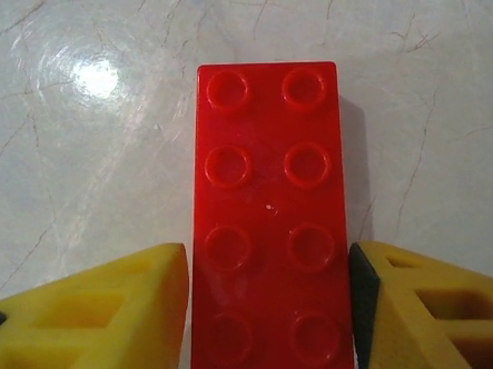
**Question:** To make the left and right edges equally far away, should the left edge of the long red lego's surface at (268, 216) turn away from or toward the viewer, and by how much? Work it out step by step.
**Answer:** Normal (right, down, forward): (-0.08, -0.04, -1.00)
Result: turn it toward the viewer by 2 degrees

